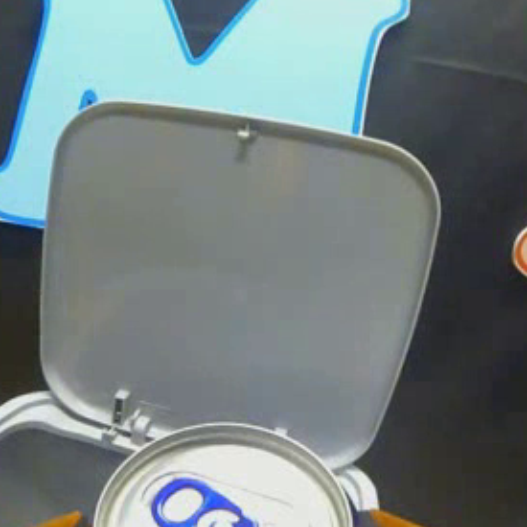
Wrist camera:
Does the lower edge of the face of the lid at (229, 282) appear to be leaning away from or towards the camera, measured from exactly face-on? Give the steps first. Normal (right, down, forward): x=-0.22, y=0.29, z=-0.93
Result: away from the camera
